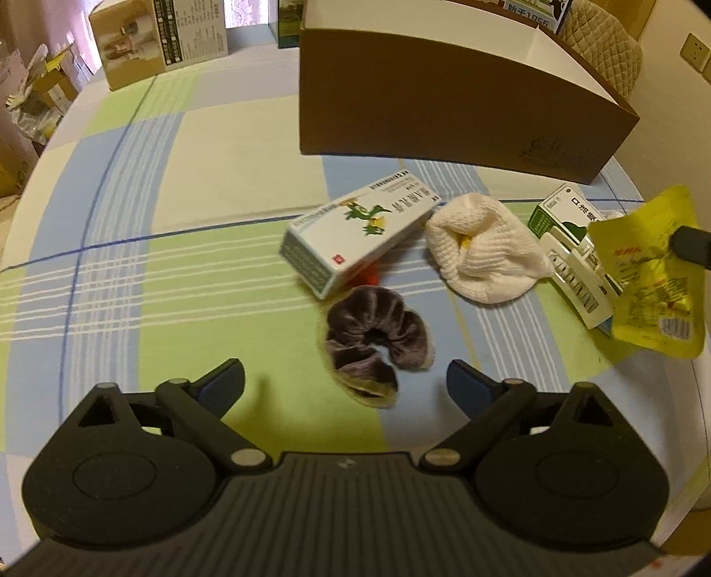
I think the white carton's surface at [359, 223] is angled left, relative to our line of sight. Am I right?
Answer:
Nope.
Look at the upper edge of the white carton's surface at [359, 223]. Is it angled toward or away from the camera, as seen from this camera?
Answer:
Away from the camera.
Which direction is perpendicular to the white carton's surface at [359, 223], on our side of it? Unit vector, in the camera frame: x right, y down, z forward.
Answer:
x=0.37, y=-0.54, z=-0.76
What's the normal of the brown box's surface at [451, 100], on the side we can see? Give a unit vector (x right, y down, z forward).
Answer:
x=0.07, y=0.90, z=-0.42
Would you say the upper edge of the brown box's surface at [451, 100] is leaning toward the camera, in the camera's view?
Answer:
Yep.
